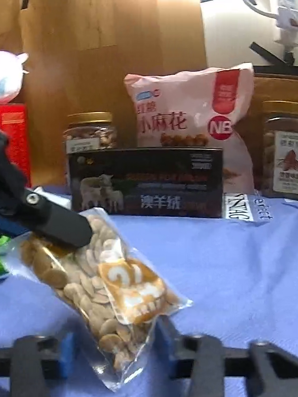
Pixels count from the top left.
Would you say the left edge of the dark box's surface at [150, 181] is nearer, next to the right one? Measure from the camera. nope
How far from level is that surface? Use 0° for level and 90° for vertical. 87°
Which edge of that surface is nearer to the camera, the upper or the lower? upper
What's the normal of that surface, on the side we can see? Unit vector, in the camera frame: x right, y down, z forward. x=-0.24, y=0.22, z=-0.94
